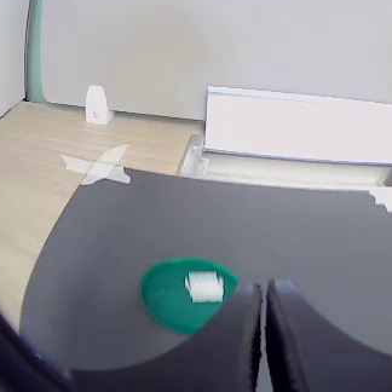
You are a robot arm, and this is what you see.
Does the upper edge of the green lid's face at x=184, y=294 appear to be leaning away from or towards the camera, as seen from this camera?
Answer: away
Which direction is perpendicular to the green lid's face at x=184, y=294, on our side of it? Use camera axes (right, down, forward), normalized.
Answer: x=-0.02, y=-0.78, z=-0.62
